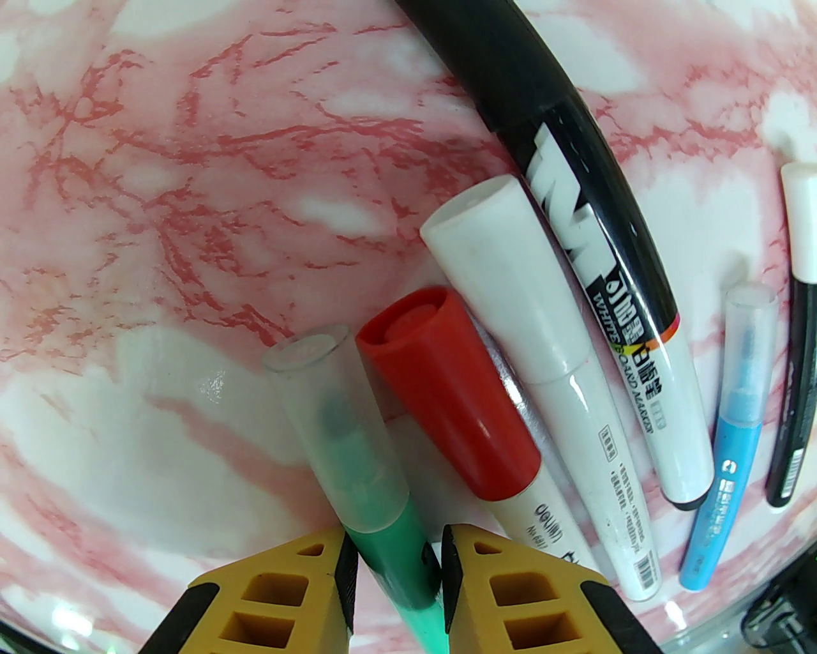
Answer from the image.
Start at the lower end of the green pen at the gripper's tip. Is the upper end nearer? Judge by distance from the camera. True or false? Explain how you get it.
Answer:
Ends: upper (305, 332); lower (448, 653)
Axis, lower to upper (right, down, forward): (-0.28, -0.92, -0.28)
Result: True.
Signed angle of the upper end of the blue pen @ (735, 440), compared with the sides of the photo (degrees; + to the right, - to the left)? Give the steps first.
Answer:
Ends: upper (748, 283); lower (691, 590)
Result: 10
